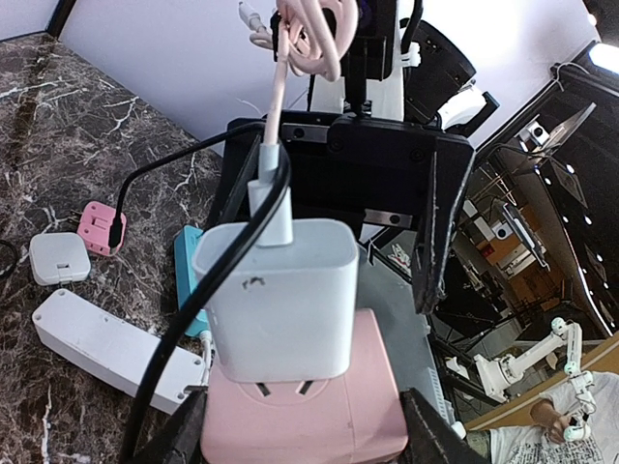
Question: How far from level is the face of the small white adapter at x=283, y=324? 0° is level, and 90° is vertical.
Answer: 79 degrees.

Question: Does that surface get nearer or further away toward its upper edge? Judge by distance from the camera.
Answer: Nearer.

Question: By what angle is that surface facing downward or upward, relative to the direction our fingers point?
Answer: Down by 2 degrees.

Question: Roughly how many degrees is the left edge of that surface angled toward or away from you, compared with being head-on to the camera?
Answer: Toward by 3 degrees.

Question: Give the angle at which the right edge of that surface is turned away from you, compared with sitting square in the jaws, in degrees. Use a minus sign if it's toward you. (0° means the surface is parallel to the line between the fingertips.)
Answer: 5

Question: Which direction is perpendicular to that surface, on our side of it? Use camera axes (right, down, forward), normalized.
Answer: (0.10, 0.43, -0.90)

